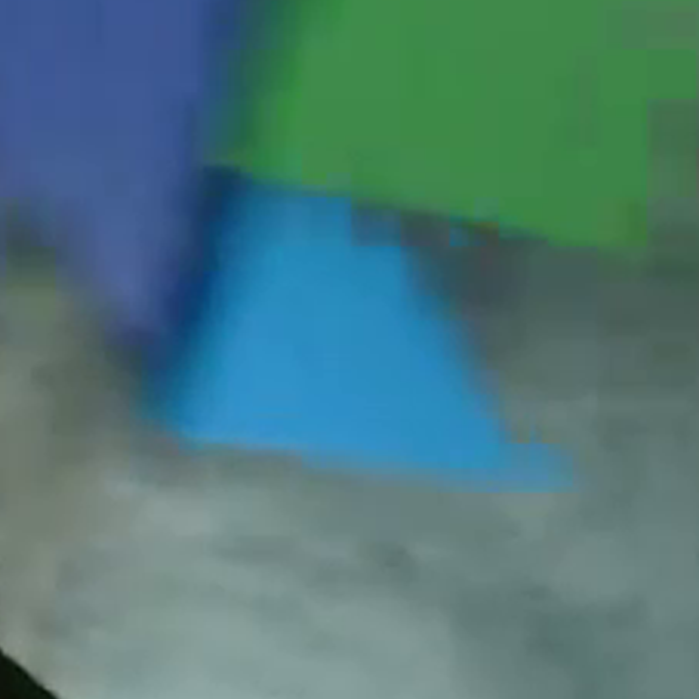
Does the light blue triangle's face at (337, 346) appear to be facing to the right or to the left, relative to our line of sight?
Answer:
to the right
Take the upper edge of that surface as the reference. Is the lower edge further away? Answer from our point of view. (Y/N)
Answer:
Y
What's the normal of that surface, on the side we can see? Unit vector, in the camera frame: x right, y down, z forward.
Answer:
x=0.52, y=0.41, z=-0.75
